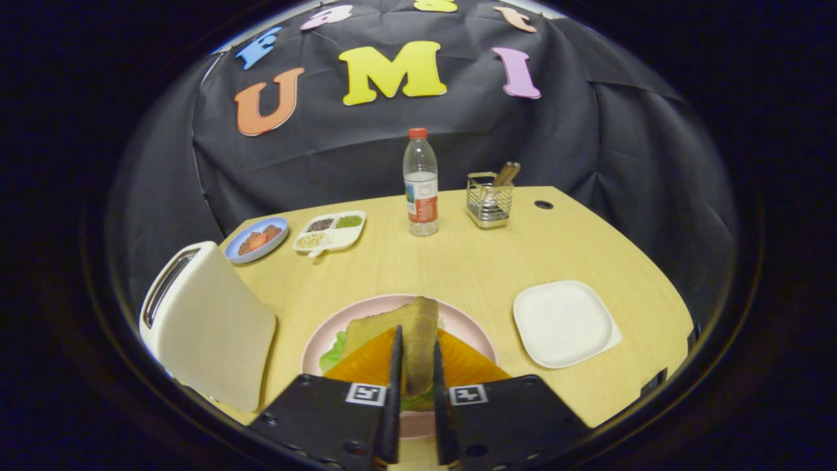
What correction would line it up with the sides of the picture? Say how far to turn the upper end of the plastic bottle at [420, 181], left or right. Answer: Turn it right by 5 degrees.
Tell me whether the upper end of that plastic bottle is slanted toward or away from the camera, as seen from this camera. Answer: Toward the camera.
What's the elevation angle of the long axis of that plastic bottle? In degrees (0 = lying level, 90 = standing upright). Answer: 86 degrees.
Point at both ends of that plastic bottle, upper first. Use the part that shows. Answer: [415, 128] and [425, 235]
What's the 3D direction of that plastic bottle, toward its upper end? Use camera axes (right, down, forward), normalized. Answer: (-0.09, -0.88, -0.48)
